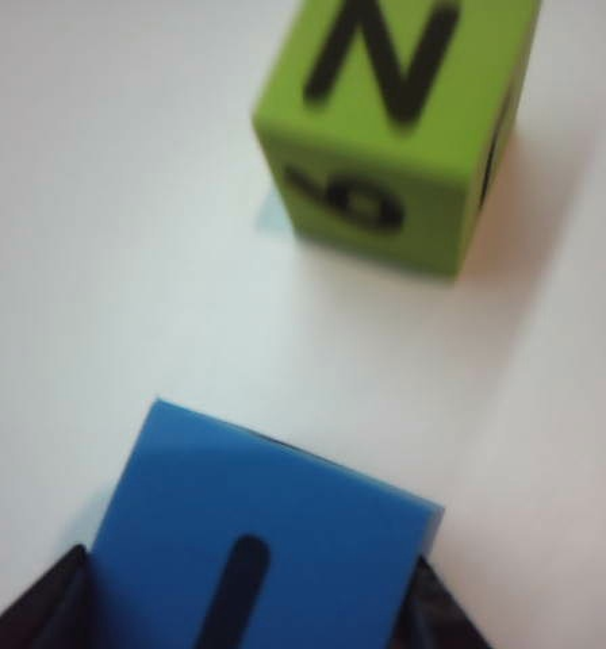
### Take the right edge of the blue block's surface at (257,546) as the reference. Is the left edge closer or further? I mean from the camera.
Further

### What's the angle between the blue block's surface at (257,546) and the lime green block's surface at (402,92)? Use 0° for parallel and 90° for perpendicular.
1 deg

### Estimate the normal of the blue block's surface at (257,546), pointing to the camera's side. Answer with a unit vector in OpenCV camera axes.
x=-0.18, y=-0.25, z=-0.95

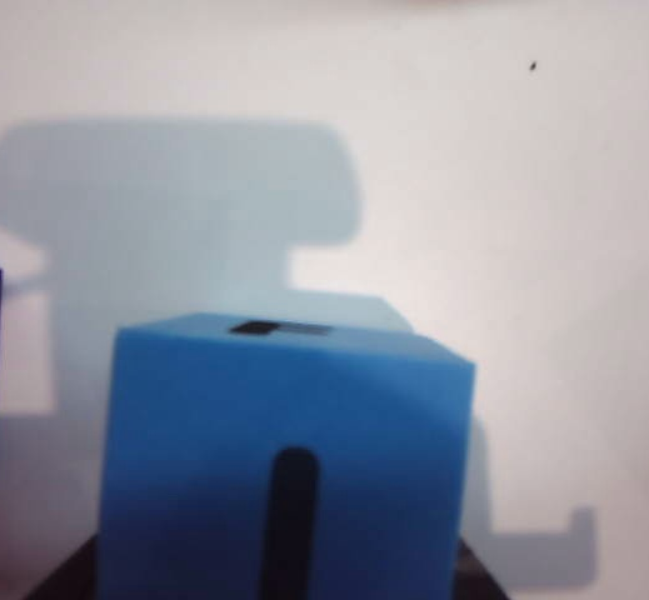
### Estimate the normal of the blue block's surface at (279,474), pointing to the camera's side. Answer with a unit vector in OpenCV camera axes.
x=0.01, y=0.02, z=-1.00

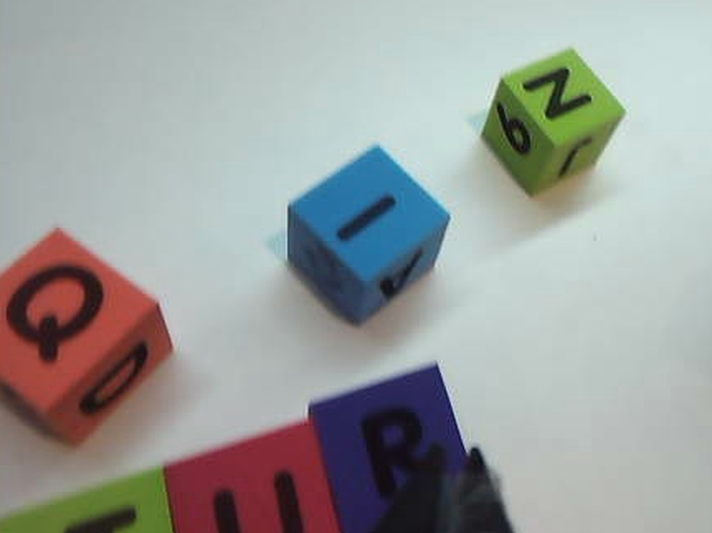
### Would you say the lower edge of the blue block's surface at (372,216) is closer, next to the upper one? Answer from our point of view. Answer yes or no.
Yes

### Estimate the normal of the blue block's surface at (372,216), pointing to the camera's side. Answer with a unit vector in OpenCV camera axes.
x=0.06, y=-0.42, z=-0.90

